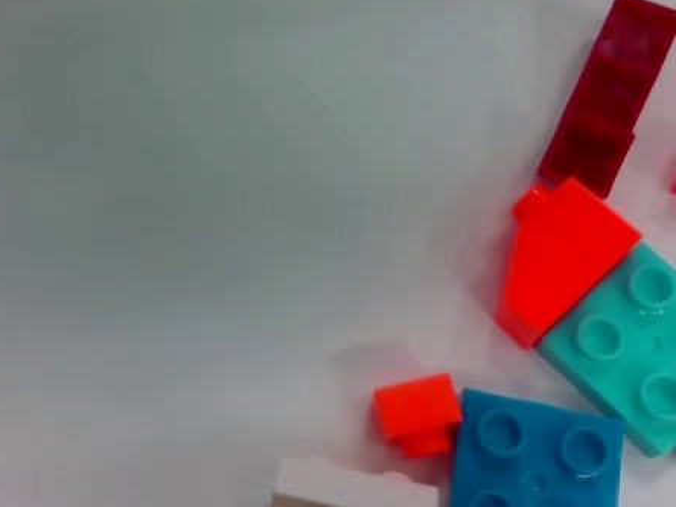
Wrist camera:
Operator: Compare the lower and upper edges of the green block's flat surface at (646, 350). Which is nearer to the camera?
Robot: Lower
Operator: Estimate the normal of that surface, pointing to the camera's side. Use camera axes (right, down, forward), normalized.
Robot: (0.00, -0.27, -0.96)
